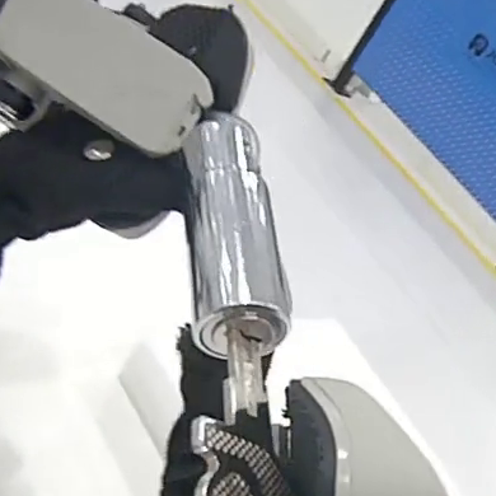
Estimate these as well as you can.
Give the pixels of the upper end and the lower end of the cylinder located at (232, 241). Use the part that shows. (213, 113) and (250, 358)
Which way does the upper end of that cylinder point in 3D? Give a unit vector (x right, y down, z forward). [-0.13, -0.90, 0.42]
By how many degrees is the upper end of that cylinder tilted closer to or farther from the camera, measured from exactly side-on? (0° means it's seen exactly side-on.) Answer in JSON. {"direction": "farther", "degrees": 27}
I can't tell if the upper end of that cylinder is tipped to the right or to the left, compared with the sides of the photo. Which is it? Left.
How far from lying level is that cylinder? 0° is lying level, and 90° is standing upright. 22 degrees.
